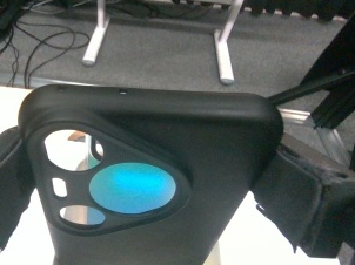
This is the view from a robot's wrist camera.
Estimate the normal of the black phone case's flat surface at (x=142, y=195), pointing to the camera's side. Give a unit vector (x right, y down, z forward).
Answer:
x=0.17, y=0.56, z=-0.81
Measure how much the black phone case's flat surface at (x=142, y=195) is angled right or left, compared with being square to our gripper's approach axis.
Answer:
2° left
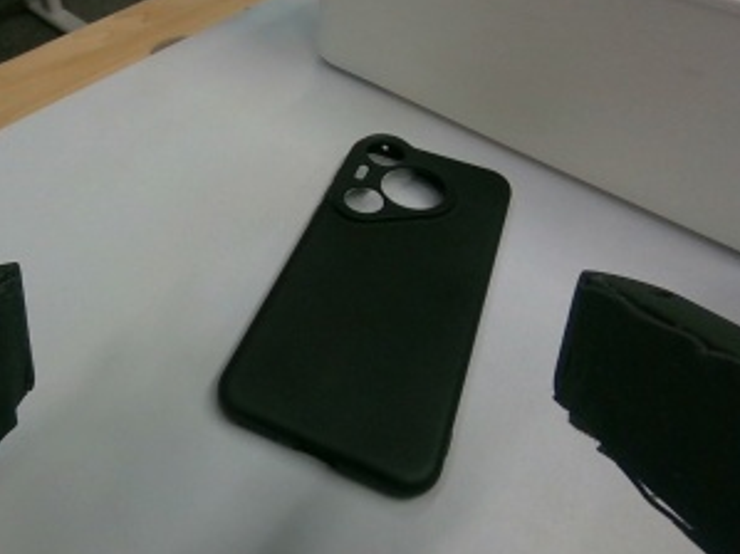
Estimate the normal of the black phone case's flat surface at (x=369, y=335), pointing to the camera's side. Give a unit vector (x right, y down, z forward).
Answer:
x=0.19, y=-0.61, z=-0.77
